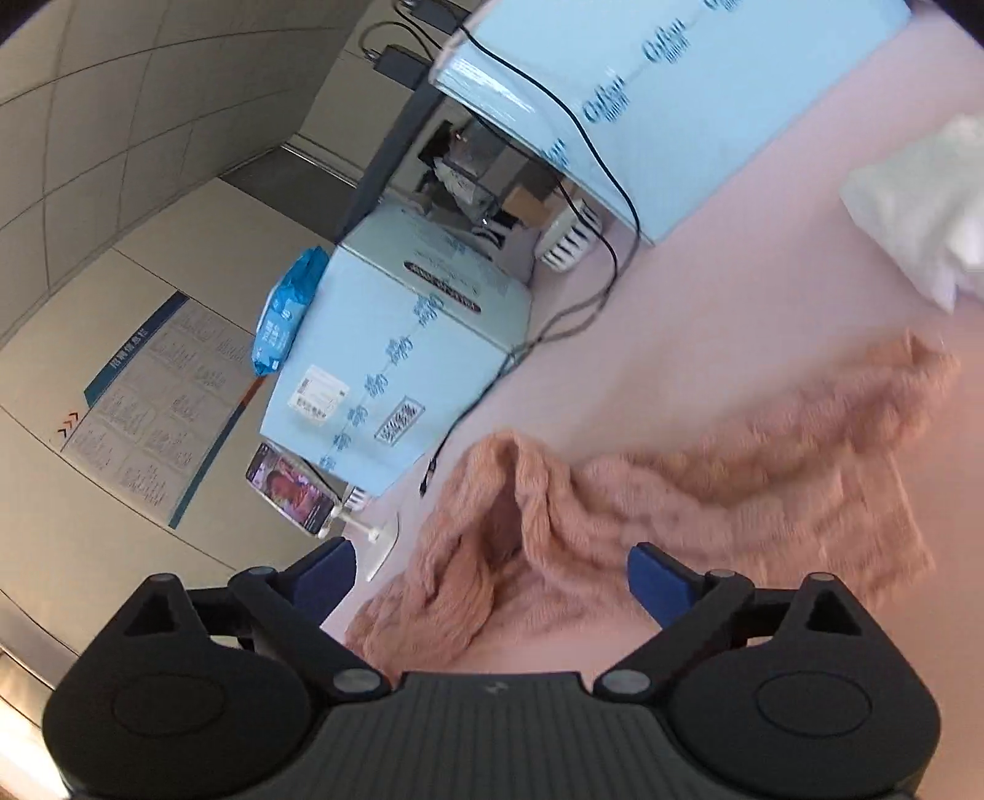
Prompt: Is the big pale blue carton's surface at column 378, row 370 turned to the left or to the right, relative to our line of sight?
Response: left

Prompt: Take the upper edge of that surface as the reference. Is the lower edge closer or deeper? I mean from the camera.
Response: deeper

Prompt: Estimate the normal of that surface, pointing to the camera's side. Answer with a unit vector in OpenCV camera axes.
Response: [-0.15, 0.69, -0.71]

